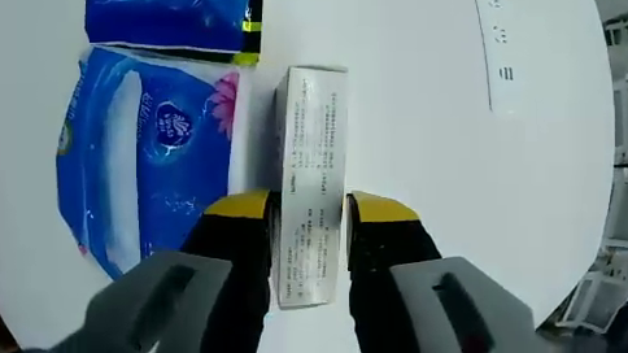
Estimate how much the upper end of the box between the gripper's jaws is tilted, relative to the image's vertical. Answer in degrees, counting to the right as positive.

3

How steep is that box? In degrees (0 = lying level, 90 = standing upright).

5°

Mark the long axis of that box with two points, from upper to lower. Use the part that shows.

column 317, row 67 and column 304, row 309

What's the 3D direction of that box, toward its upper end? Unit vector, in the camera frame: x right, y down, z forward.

x=0.05, y=-1.00, z=-0.07

